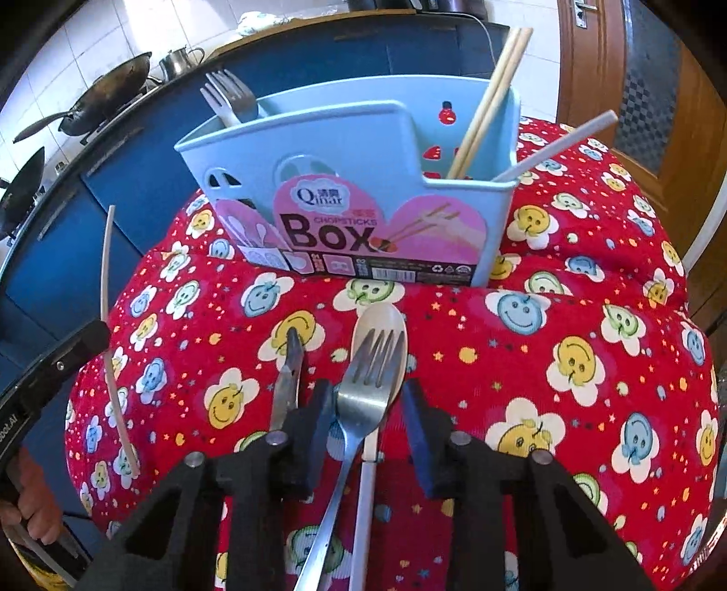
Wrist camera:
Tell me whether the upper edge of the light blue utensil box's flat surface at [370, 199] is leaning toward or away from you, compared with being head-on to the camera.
toward
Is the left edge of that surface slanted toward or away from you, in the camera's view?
away
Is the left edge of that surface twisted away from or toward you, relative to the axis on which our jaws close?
away
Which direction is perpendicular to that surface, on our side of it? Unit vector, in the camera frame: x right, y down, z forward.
x=-0.22, y=0.82, z=-0.53
